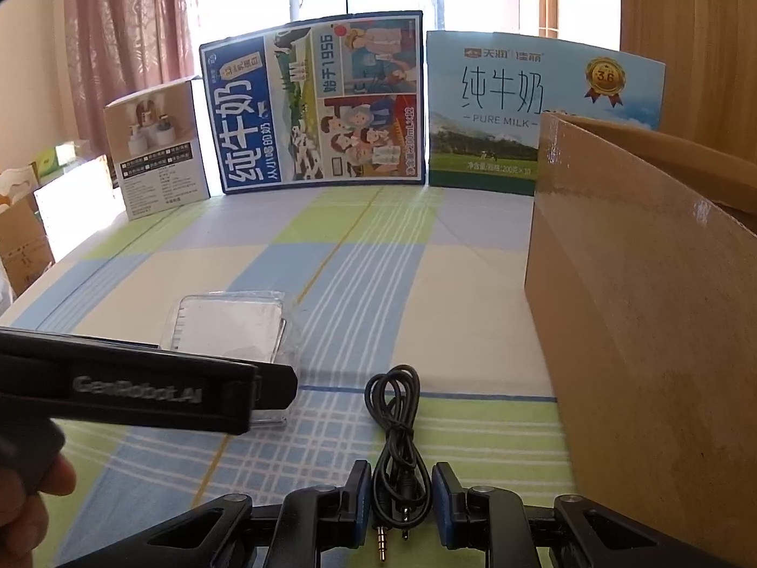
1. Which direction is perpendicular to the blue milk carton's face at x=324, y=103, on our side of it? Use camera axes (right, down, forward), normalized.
(-0.15, 0.52, -0.84)
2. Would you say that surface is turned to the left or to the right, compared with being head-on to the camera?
left
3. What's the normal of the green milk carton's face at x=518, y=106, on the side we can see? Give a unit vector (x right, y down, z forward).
(-0.28, 0.48, -0.83)
